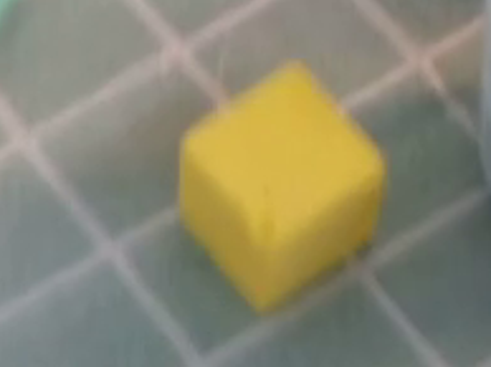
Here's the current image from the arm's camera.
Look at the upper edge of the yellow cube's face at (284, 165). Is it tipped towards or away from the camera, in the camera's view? away
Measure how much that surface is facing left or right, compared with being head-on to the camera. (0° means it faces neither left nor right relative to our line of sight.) 3° right
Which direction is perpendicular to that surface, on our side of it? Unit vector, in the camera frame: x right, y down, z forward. (0.03, -0.54, -0.84)
